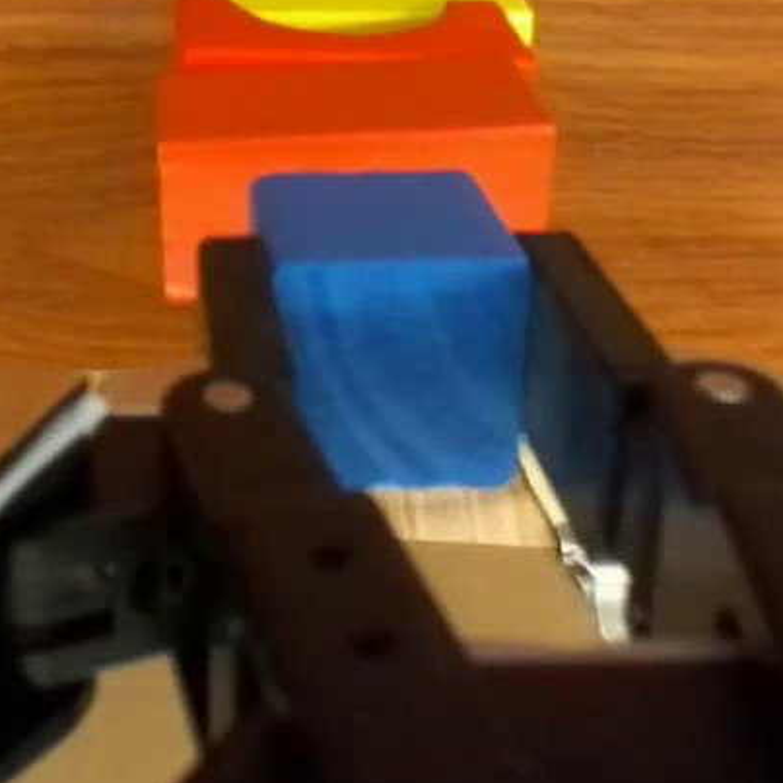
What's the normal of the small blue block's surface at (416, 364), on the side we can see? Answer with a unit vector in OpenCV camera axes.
(0.22, 0.38, -0.90)
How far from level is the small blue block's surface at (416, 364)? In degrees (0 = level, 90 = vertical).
14 deg
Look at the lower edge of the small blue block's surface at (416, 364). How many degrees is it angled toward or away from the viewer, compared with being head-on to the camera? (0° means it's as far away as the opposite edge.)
away from the viewer by 22 deg
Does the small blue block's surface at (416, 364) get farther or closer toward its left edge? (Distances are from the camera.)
closer
